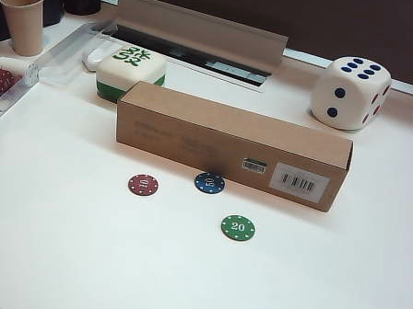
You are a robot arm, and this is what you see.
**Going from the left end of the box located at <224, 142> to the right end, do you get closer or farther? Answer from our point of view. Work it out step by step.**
Ends: right <343, 181>; left <117, 106>
Axis, left to right (right, down, forward): x=0.92, y=0.34, z=-0.18
Result: Closer.

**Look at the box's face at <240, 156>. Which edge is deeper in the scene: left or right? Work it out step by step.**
Normal (right, down, forward): x=-0.32, y=0.51, z=-0.80
Result: The left edge.

